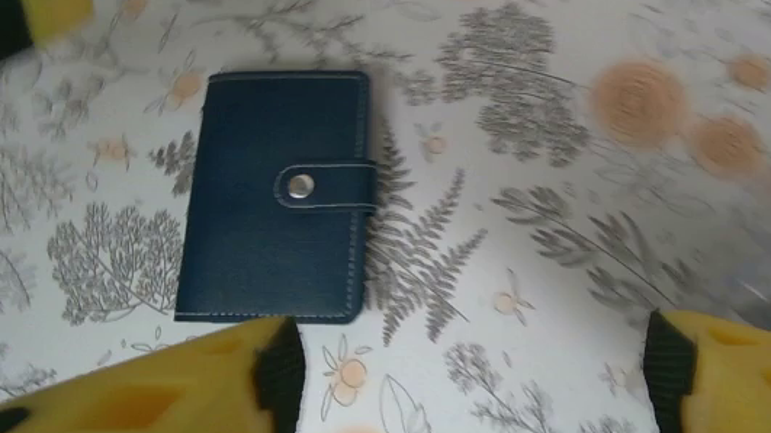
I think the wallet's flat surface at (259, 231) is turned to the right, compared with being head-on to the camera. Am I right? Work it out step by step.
Normal (right, down, forward): (-0.22, -0.12, -0.97)
Result: no
